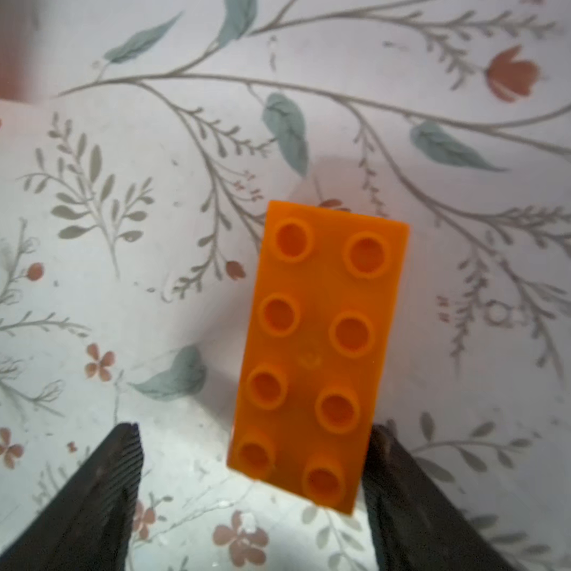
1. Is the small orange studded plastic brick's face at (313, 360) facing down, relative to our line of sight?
yes
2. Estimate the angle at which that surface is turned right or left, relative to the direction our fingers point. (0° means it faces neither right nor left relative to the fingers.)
left by 16 degrees
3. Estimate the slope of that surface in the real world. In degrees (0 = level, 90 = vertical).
2 degrees
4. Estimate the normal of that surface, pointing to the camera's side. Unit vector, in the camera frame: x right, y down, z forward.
[-0.16, 0.16, -0.97]
